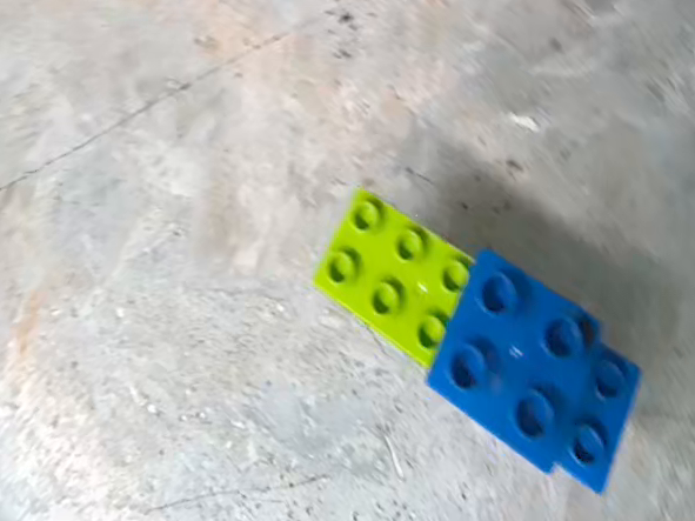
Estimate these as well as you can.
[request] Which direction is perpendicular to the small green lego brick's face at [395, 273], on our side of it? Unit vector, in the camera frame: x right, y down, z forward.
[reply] x=-0.27, y=-0.10, z=-0.96
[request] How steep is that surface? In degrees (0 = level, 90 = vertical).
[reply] 7 deg
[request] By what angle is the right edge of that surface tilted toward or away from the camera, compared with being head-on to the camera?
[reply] 12 deg toward
